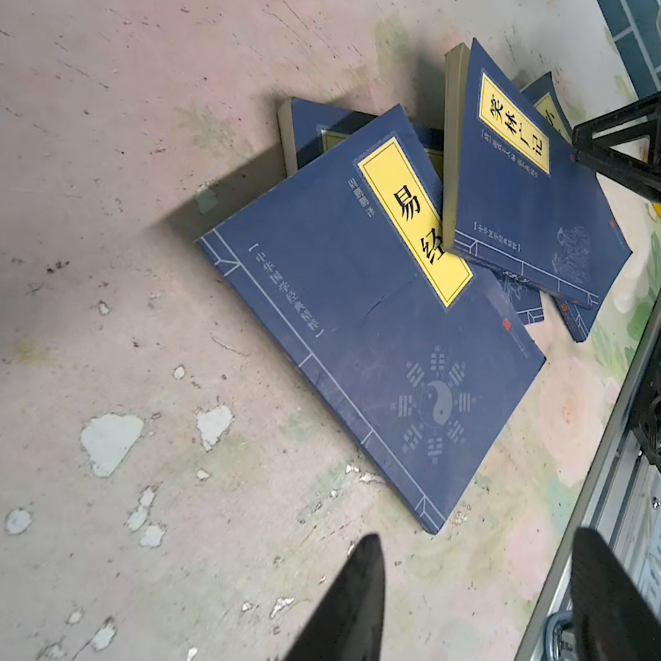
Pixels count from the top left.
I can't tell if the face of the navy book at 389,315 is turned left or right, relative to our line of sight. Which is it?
right

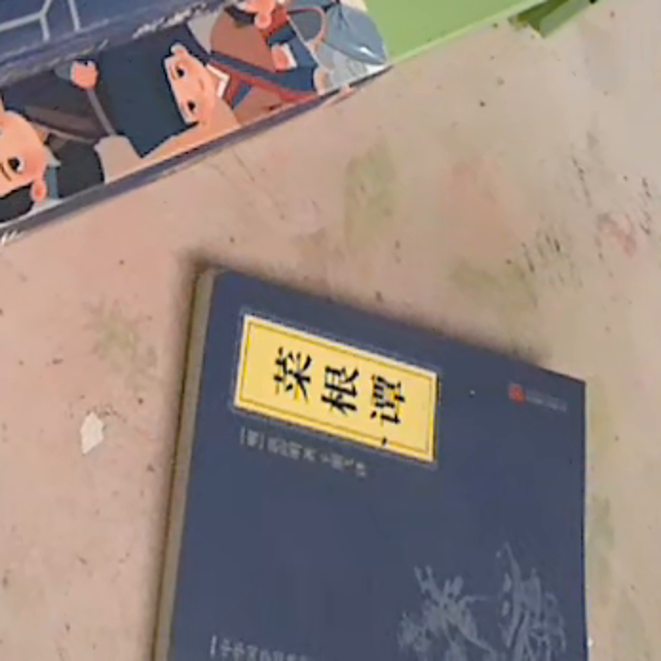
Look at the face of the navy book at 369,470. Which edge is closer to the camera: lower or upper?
lower

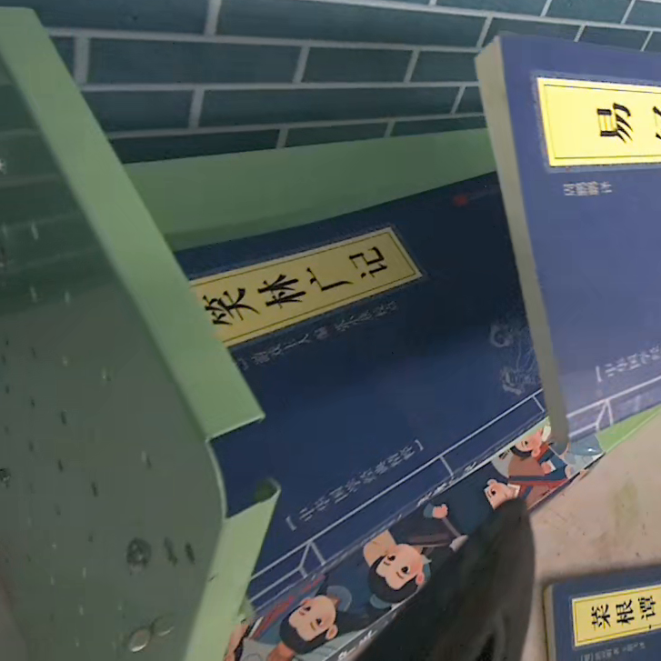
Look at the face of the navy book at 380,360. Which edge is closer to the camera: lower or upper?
lower

